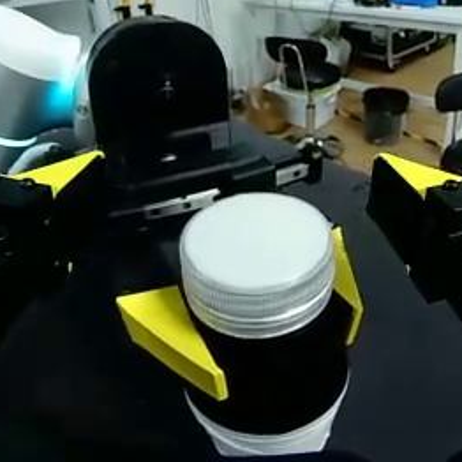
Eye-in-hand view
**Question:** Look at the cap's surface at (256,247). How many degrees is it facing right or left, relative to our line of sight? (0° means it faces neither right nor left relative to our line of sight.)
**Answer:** Left by 1 deg

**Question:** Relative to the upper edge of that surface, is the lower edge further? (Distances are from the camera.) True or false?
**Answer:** False

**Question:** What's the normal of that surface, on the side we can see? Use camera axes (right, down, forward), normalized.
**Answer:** [-0.05, -0.66, -0.75]

